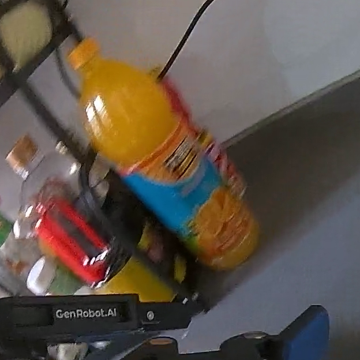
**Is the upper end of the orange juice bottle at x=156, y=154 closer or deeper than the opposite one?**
Closer

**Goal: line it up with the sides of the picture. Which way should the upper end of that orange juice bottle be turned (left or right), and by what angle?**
Turn it 37 degrees right

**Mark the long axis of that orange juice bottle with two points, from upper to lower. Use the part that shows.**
x=81, y=42 and x=243, y=260

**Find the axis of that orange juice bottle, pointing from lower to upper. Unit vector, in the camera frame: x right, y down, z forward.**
[-0.60, -0.72, -0.34]

